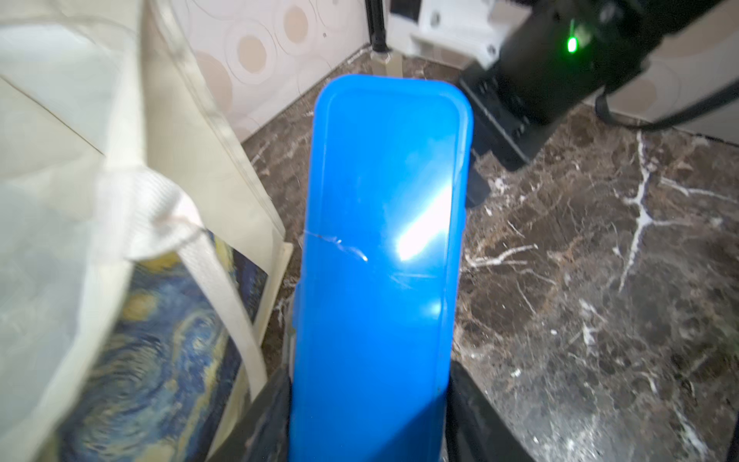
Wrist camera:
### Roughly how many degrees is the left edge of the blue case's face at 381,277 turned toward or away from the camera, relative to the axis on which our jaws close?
Away by 2°

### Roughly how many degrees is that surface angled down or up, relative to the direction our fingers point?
Up by 27°

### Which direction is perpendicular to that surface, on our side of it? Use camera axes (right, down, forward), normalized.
[-0.03, 0.00, -1.00]

